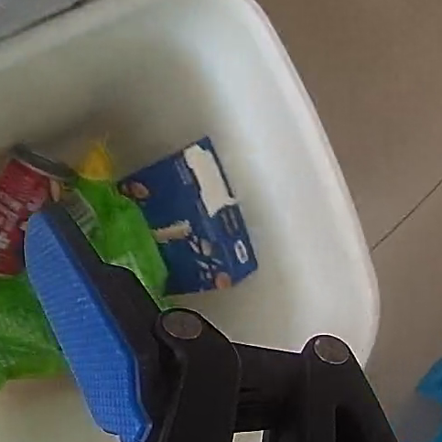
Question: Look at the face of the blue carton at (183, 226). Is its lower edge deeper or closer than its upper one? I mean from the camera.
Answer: Deeper

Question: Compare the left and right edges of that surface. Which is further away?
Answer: The left edge

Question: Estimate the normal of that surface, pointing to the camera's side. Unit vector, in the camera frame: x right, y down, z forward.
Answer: [-0.63, 0.39, -0.67]

